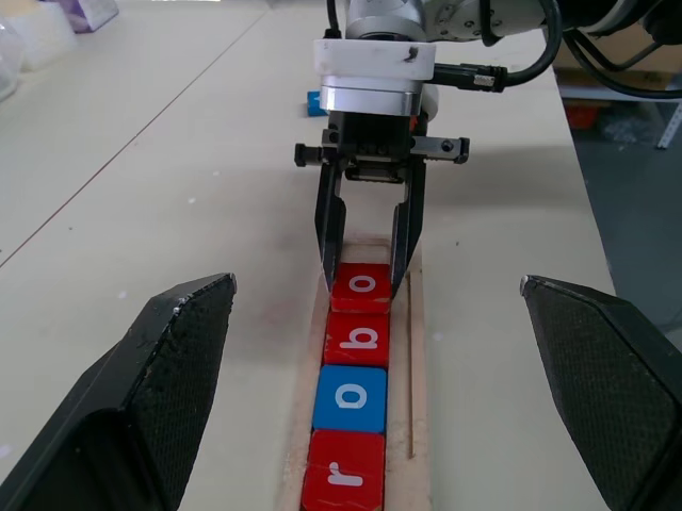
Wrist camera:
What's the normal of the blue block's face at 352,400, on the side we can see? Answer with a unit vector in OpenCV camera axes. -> [-0.08, -0.70, -0.71]
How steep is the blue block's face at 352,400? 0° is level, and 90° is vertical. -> 3 degrees
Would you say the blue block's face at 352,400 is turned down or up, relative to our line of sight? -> up
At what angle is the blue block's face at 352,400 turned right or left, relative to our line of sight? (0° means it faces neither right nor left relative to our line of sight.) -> 3 degrees left
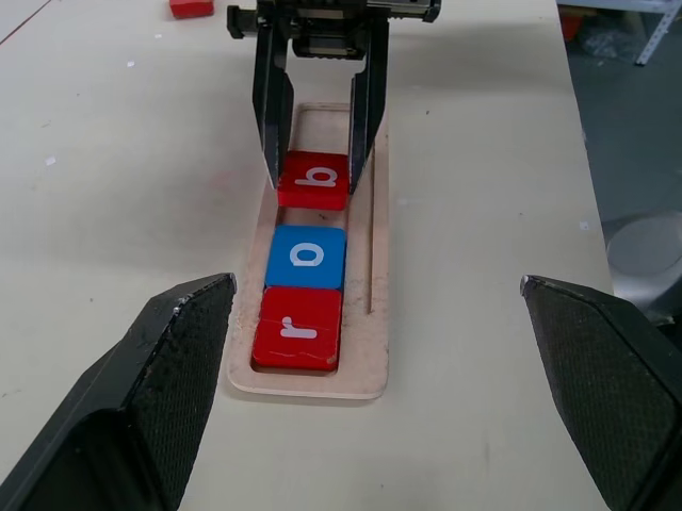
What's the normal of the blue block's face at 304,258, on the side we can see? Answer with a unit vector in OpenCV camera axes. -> [-0.02, -0.55, -0.84]
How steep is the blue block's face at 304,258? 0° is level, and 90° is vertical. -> 1 degree
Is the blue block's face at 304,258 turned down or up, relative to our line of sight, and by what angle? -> 33 degrees up
